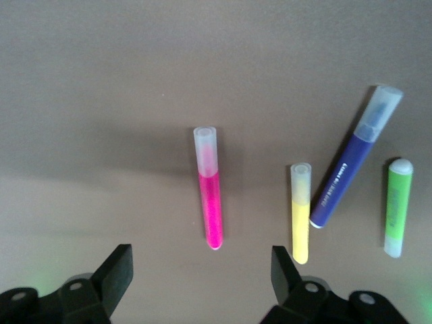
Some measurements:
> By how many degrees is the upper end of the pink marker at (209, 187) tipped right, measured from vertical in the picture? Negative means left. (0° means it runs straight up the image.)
-6
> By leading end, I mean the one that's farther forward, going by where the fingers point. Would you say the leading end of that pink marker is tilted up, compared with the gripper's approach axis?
No
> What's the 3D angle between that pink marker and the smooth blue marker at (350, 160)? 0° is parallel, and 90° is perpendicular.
13°
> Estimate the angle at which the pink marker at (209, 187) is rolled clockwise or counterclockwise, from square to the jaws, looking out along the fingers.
3° counterclockwise
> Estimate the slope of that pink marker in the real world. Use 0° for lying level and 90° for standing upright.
1°
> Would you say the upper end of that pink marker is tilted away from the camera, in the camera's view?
No
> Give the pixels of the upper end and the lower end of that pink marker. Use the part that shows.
(203, 126) and (216, 249)
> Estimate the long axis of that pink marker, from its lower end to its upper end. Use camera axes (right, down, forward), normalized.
(-0.06, -0.80, -0.60)
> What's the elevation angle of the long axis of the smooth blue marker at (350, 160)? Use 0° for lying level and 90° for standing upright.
3°
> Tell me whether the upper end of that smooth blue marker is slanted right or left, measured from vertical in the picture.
Right
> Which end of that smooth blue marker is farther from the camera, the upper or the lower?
Lower
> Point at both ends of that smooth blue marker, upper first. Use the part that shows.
(392, 87) and (313, 226)
